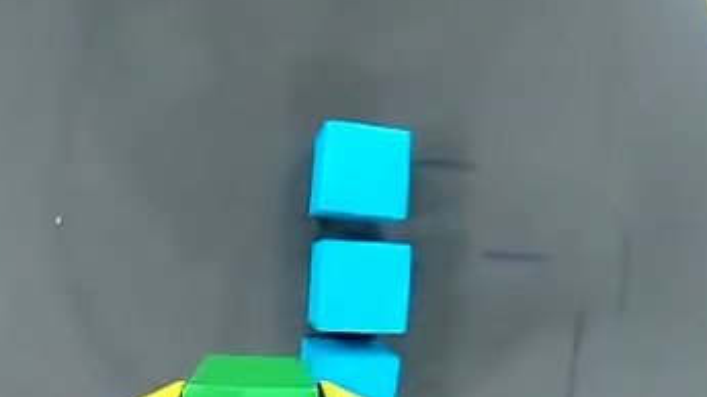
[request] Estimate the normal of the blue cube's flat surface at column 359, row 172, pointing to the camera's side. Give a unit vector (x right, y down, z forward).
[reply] x=0.19, y=-0.11, z=-0.98
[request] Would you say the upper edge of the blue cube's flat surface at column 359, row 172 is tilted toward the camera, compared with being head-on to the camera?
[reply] no
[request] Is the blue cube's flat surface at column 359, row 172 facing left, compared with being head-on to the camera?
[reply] no
